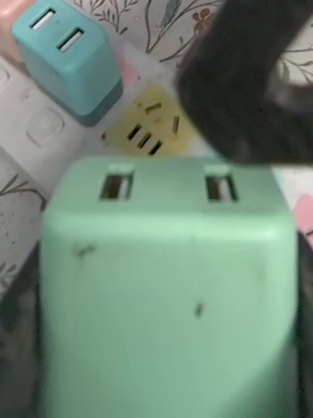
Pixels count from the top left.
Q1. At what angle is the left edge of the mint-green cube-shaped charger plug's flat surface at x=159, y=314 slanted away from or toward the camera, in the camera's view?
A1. 3 degrees away.

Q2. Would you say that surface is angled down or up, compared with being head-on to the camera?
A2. Down.

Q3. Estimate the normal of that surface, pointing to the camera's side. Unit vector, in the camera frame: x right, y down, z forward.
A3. x=-0.04, y=0.40, z=-0.92

